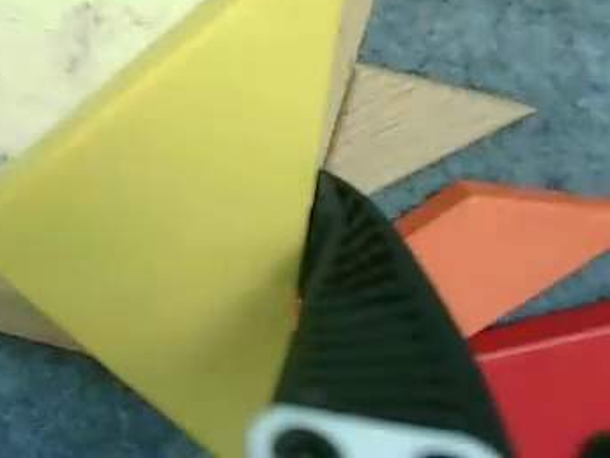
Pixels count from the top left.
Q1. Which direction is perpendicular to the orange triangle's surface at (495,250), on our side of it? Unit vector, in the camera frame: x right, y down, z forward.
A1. (0.25, 0.42, -0.87)

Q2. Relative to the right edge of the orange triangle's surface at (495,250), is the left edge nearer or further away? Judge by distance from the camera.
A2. nearer

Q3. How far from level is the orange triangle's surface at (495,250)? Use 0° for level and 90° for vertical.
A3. 4 deg

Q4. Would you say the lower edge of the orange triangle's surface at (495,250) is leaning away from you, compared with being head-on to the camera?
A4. yes

